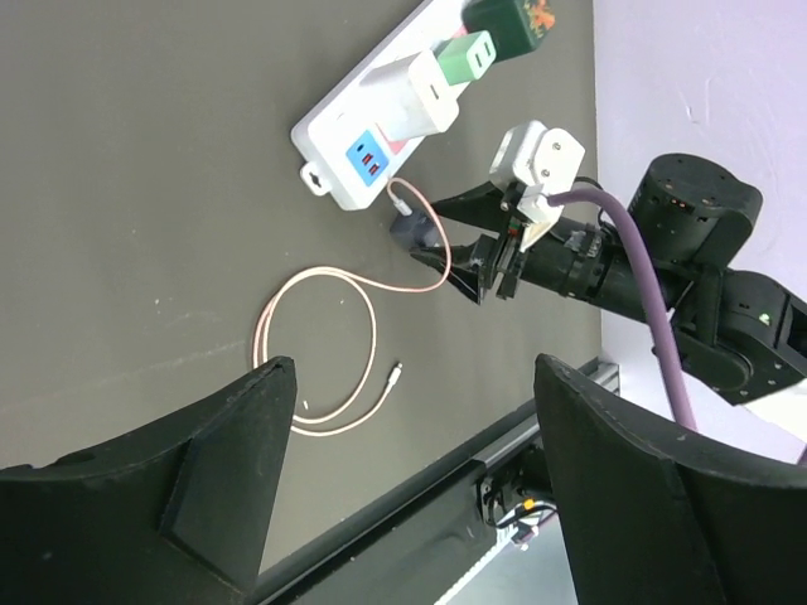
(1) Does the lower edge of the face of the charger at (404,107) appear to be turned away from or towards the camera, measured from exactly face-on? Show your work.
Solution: Normal (right, down, forward): (-0.50, 0.77, -0.39)
Result: away
